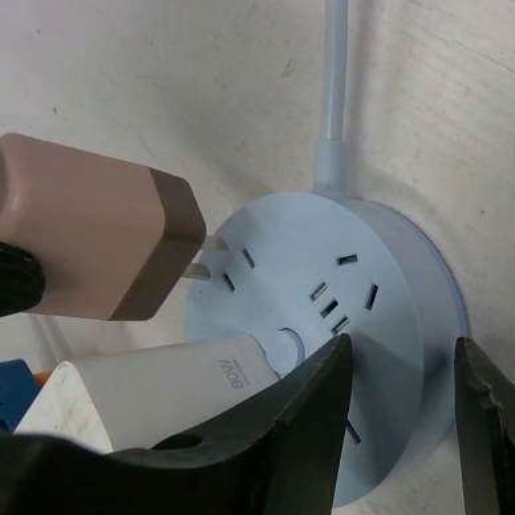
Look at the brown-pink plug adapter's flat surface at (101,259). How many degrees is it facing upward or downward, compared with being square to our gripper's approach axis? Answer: 5 degrees down
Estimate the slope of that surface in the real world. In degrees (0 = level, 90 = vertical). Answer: 78 degrees
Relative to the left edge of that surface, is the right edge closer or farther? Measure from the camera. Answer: farther
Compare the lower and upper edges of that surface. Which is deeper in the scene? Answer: lower
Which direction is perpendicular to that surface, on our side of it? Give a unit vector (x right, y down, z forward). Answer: (0.32, 0.68, -0.66)
